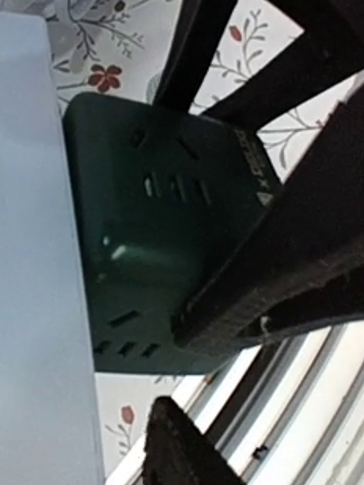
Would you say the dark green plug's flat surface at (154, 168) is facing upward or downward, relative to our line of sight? Up.
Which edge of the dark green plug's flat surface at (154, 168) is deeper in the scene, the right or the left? Right.
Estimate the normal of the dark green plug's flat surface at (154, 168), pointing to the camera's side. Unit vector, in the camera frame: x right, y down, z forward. [0.41, -0.58, -0.70]
